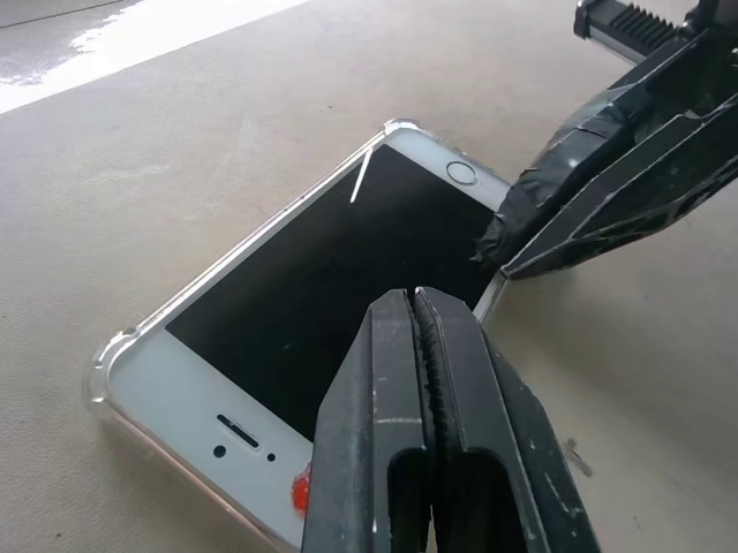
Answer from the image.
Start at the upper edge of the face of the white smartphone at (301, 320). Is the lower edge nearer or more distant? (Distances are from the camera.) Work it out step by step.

Normal (right, down, forward): (0.20, -0.57, -0.80)
Result: Nearer.

